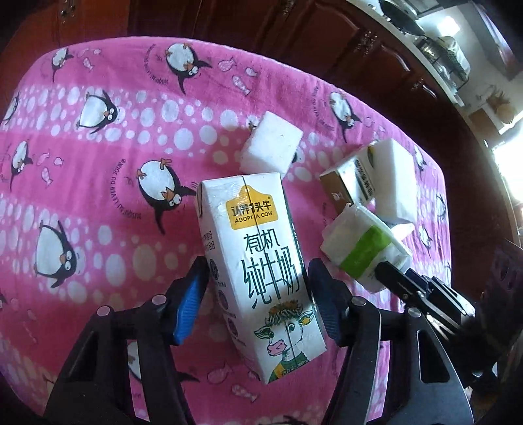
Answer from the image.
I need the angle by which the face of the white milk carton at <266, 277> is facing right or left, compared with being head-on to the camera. Right by 20°.
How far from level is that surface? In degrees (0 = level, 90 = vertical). 7°.
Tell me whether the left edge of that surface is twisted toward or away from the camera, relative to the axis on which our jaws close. Toward.
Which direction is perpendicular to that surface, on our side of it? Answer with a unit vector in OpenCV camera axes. [0.33, -0.24, -0.91]
